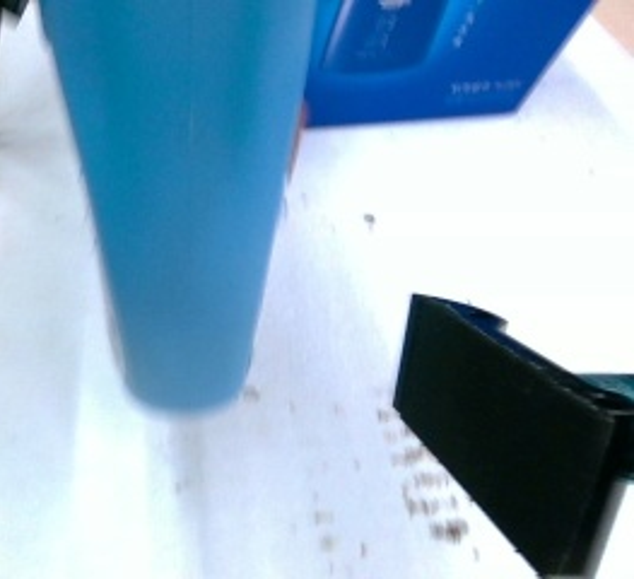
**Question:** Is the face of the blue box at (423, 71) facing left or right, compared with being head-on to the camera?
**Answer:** right

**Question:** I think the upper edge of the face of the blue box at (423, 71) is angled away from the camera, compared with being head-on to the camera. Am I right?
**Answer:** no

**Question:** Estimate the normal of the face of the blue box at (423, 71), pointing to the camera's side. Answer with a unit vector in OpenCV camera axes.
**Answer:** x=0.22, y=0.83, z=-0.51

